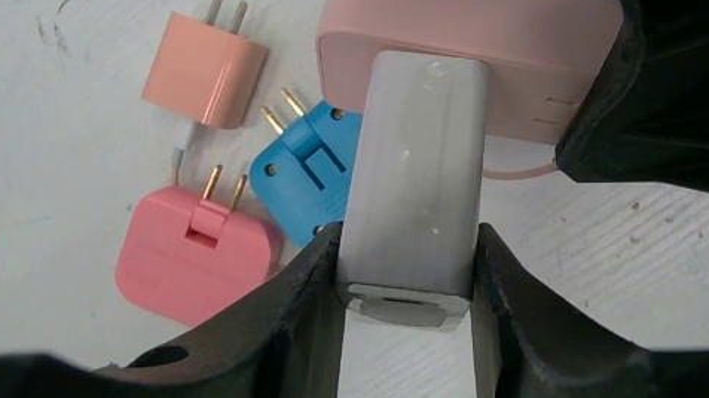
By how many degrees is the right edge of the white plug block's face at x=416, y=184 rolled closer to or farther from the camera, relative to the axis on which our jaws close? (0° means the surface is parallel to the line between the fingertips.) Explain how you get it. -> Normal (right, down, forward): x=-0.10, y=-0.34, z=-0.94
Line between the fingertips: x=0.99, y=0.01, z=-0.14
Result: Farther from the camera by 2 degrees
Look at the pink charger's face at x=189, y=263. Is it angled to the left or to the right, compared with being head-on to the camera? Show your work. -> Normal (right, down, forward): x=-0.19, y=0.16, z=-0.97
Result: To the left
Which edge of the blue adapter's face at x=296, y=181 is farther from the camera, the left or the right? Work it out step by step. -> Normal (right, down, forward): x=-0.23, y=0.05, z=-0.97
Result: The left edge
